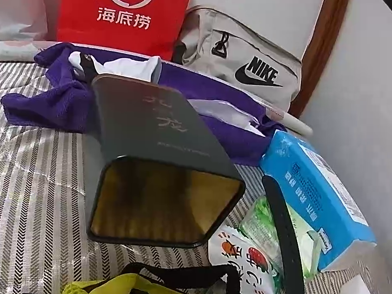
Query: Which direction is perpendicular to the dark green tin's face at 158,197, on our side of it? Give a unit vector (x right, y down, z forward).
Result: (0.32, 0.56, -0.76)
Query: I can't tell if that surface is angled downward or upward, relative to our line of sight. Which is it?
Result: Downward
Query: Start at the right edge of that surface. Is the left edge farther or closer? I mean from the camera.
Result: Closer
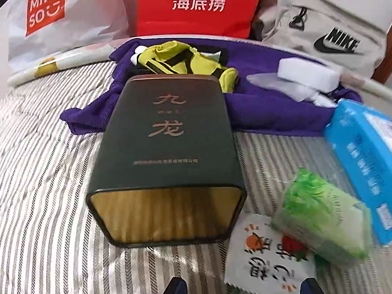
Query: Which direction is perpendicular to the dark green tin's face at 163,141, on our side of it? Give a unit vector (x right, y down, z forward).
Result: (0.07, -0.73, -0.68)
